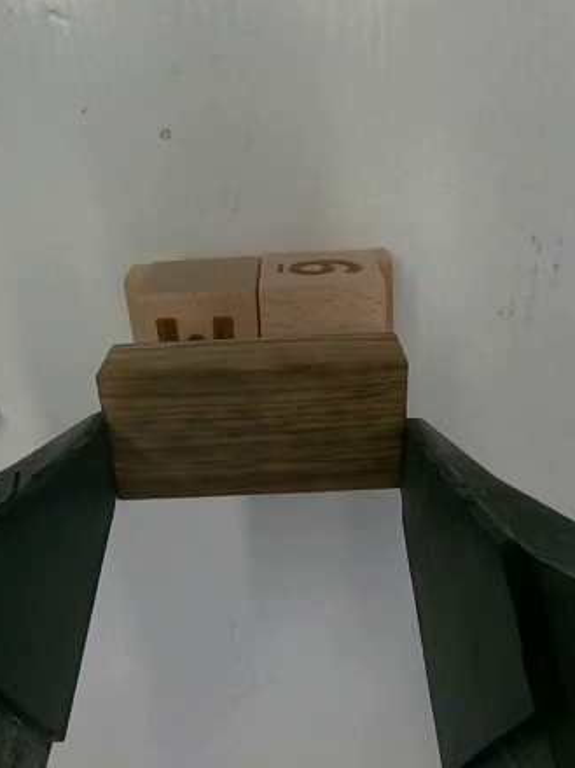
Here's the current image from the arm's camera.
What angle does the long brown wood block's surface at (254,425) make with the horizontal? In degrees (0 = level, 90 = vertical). 3°
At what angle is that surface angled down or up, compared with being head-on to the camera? 28° down
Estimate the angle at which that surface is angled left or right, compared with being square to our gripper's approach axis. 2° right
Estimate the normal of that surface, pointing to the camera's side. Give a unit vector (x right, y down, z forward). x=0.02, y=0.41, z=-0.91
